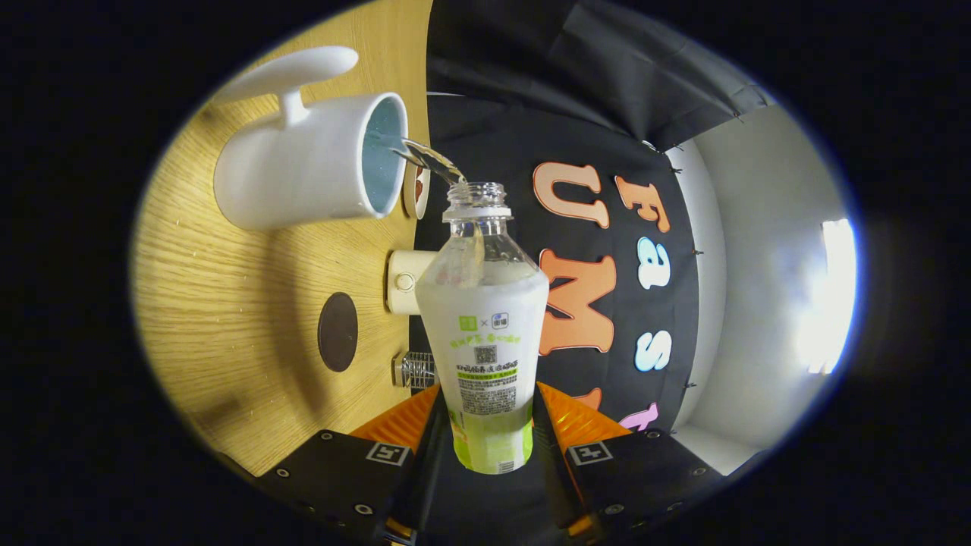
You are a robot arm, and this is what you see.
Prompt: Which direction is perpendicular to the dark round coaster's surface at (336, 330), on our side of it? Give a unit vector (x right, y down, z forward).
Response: (0.99, 0.08, 0.08)

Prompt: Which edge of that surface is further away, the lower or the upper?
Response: The lower edge.

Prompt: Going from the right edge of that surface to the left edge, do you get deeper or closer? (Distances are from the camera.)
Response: Closer.

